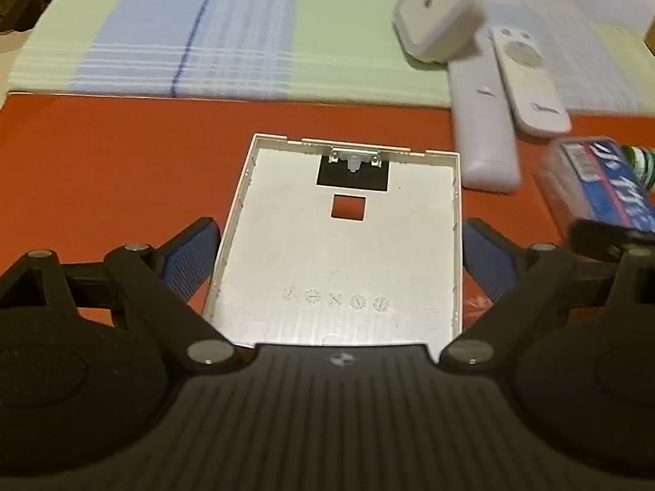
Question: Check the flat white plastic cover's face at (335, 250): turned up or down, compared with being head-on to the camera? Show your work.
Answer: Normal (right, down, forward): (-0.03, -0.44, -0.90)
Result: Up

